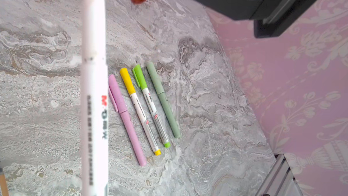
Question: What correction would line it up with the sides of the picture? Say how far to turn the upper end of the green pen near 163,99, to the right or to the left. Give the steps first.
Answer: Ends: upper 148,61; lower 178,137
Result: Turn it 21° right

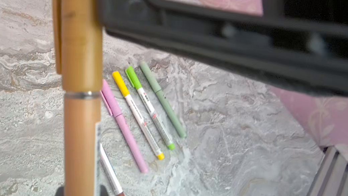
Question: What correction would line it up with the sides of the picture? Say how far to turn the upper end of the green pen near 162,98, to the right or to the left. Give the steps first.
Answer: Ends: upper 141,62; lower 185,137
Result: Turn it 30° right

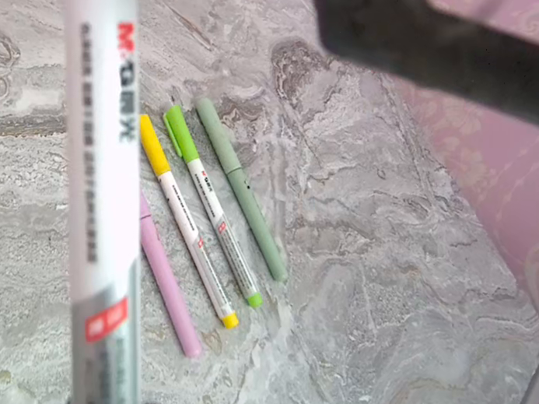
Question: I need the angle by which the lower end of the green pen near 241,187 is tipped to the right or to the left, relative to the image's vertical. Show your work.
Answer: Ends: lower 284,282; upper 200,97
Result: 25° right

